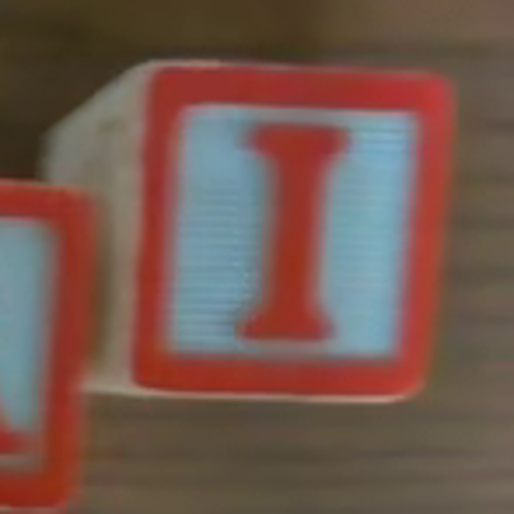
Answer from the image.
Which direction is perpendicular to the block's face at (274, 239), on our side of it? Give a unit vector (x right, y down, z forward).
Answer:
x=0.41, y=-0.07, z=-0.91
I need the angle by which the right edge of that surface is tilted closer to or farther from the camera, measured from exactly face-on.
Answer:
Farther from the camera by 25°
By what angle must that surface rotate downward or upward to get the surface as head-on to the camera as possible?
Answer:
Turn it downward by 5°
